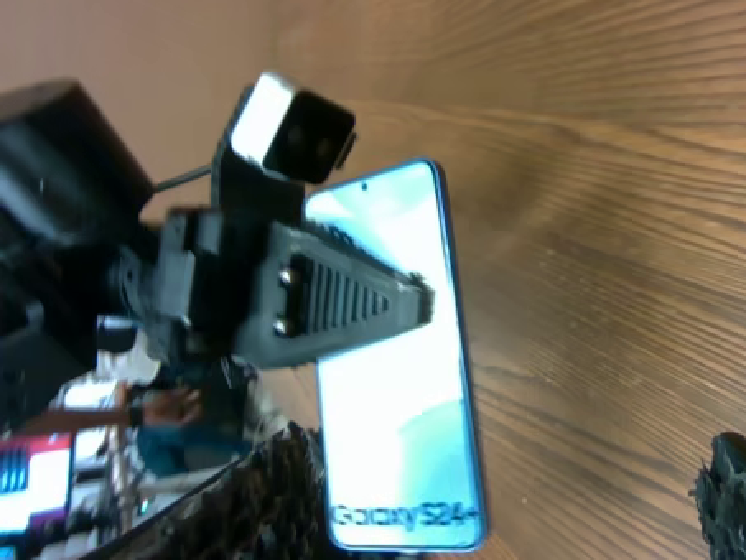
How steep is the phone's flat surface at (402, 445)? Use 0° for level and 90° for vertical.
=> 22°
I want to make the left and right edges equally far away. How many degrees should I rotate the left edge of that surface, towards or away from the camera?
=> turn it 40° towards the camera
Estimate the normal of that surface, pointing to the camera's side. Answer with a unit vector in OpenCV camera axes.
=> [-0.67, -0.07, -0.74]
